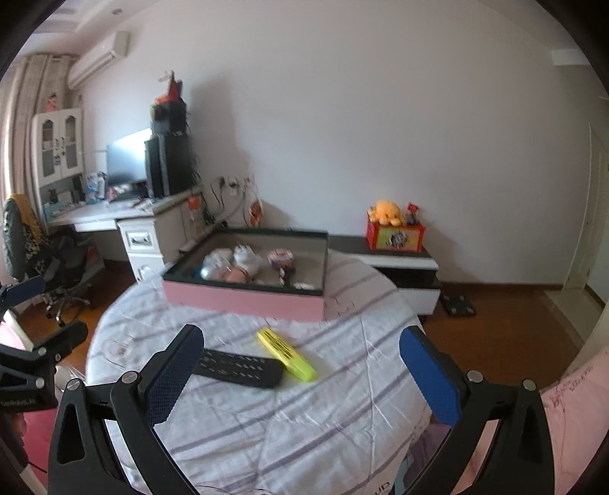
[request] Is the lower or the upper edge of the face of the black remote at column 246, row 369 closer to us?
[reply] the lower edge
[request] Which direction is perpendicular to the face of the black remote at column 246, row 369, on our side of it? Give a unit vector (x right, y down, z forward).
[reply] (0.01, -0.92, -0.40)
